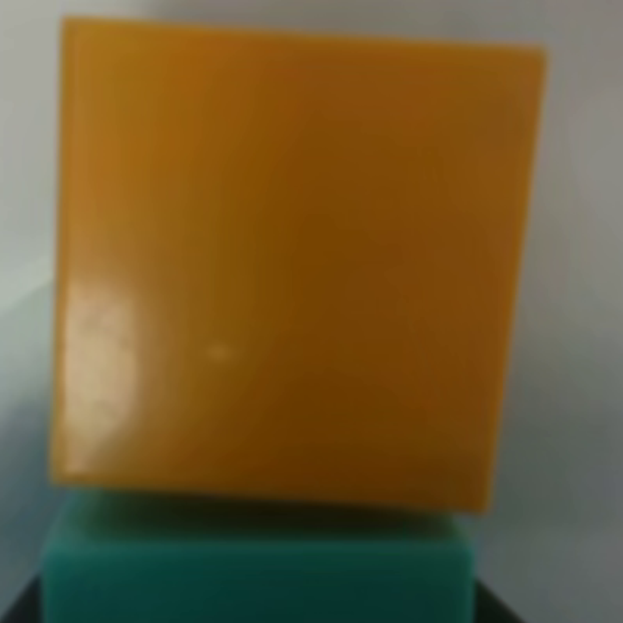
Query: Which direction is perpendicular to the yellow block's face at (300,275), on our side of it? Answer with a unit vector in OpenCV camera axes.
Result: x=0.07, y=0.09, z=-0.99
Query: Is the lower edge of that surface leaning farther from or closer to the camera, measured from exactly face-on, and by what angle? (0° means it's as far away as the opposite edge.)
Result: 3° farther.
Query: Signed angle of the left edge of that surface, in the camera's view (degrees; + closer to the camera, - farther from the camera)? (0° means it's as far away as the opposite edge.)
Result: 3
